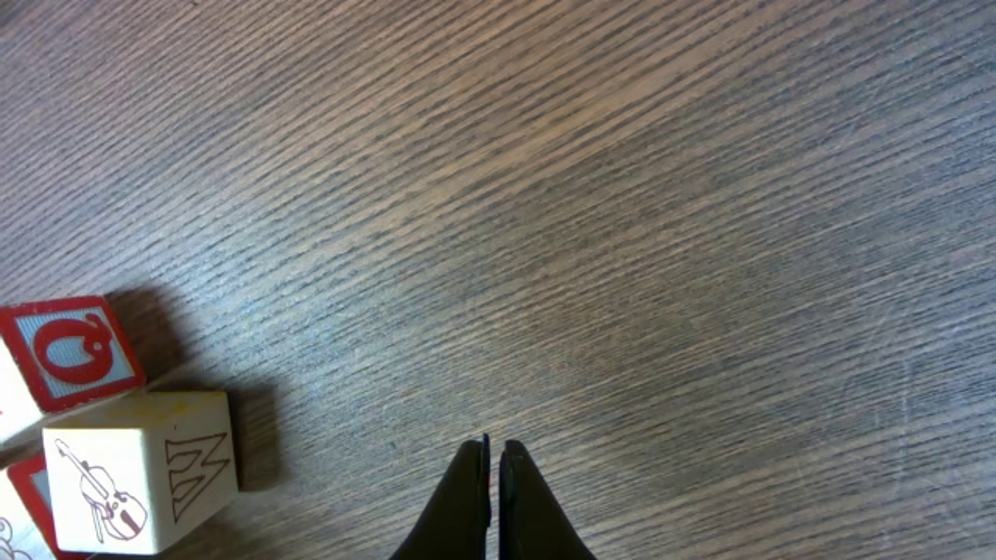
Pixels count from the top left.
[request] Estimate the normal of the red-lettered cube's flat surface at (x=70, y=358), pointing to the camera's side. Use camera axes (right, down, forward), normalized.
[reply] x=0.87, y=-0.45, z=-0.19
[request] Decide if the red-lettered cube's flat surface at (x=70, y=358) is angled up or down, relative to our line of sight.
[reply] Up.
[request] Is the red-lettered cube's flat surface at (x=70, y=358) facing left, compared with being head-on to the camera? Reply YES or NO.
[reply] NO
